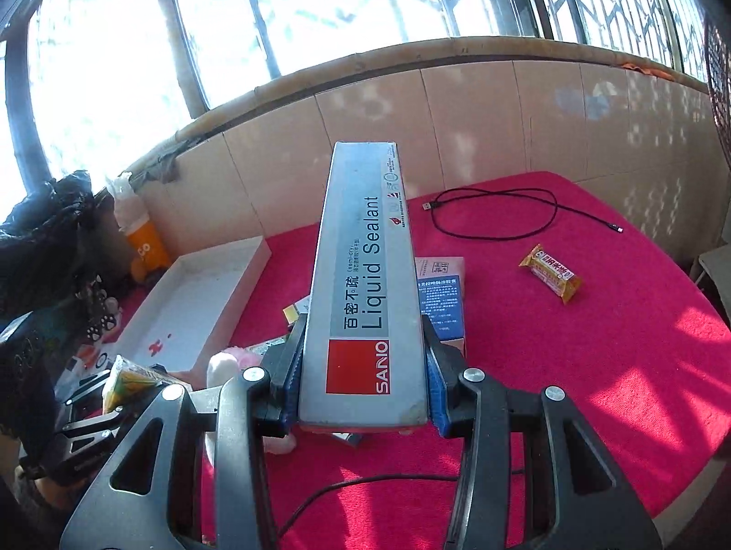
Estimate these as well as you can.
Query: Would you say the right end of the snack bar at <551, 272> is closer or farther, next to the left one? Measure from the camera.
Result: Closer.
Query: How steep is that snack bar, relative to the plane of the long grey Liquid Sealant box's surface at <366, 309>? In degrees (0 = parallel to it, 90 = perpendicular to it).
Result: 18 degrees.
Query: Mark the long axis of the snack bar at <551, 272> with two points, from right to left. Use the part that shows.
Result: <575, 294> and <527, 252>
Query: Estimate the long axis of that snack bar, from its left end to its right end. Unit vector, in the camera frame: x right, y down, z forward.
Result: (0.26, 0.57, -0.78)
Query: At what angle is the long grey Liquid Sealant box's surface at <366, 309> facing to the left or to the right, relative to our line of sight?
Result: 0 degrees.
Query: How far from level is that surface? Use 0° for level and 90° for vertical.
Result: 22 degrees.
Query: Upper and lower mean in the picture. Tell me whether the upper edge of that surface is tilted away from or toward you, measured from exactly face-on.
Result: Away.
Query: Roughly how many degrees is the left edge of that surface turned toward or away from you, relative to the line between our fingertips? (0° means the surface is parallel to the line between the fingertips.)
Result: 1 degree away.
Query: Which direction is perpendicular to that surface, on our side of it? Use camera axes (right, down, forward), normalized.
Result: (-0.01, -0.58, -0.82)
